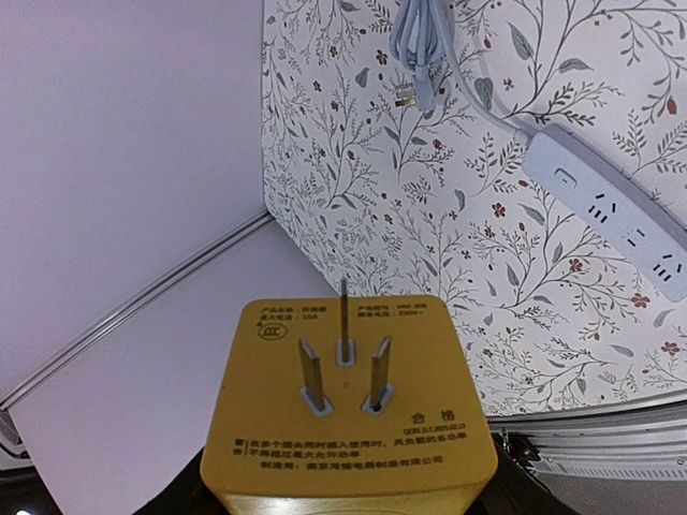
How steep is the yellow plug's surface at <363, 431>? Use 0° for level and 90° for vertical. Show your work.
Normal (right, down, forward): [-0.01, -0.81, -0.58]
Up: [-0.75, 0.54, -0.38]
Result: 78 deg
